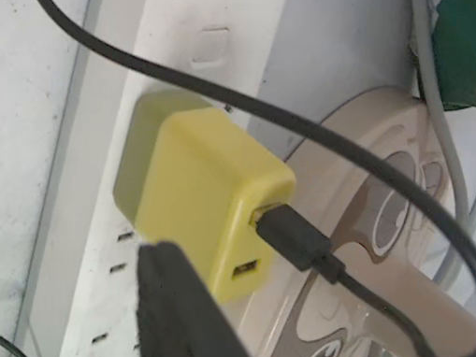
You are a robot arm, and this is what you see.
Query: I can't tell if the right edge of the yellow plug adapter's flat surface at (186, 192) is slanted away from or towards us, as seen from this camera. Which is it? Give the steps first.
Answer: Normal (right, down, forward): (-0.61, 0.18, -0.77)
Result: towards us
